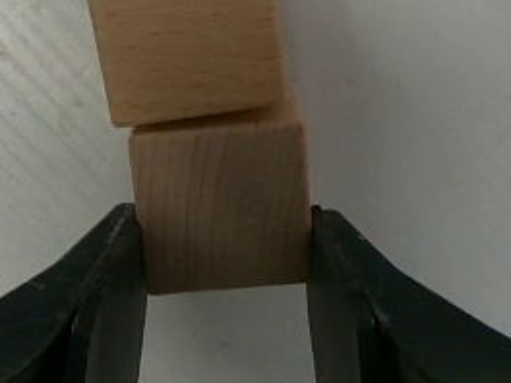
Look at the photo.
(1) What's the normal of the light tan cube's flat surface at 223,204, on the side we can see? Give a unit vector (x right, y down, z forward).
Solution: (0.00, 0.42, -0.91)
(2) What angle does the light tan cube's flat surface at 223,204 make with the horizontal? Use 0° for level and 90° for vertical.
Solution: 5°
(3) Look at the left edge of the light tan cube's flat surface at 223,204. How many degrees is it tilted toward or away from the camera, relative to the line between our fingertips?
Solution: 1° away
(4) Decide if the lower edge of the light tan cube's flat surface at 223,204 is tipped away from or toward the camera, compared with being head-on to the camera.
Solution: away
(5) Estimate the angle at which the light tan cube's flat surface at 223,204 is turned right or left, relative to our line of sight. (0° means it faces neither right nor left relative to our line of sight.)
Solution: 2° left
